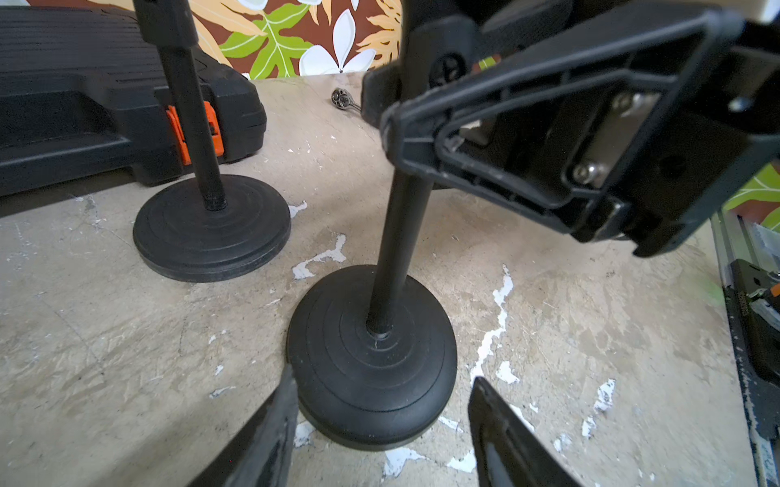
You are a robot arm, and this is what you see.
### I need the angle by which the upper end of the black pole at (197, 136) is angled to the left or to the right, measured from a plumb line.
0°

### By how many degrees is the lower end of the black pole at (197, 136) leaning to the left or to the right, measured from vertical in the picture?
right by 15°

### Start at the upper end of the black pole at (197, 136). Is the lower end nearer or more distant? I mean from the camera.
more distant

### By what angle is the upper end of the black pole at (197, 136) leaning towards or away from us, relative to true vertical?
away by 1°

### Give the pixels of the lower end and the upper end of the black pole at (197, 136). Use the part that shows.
(217, 210) and (173, 46)

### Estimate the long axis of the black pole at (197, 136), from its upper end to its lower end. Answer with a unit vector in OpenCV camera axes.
x=-0.19, y=0.71, z=0.67

